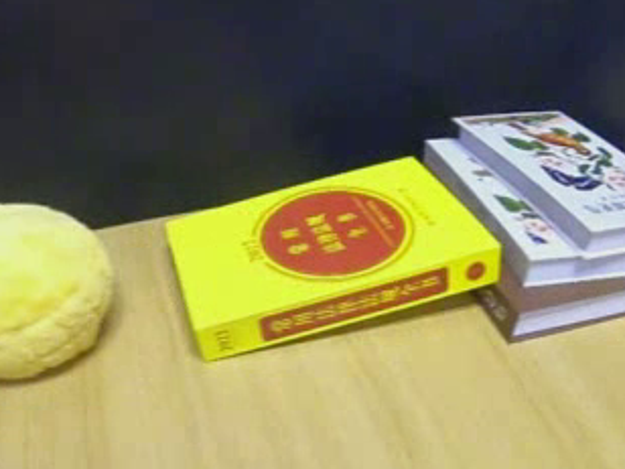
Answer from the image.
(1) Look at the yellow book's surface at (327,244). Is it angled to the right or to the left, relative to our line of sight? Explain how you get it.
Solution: Normal (right, down, forward): x=-0.11, y=-0.79, z=-0.61
Result: Left.
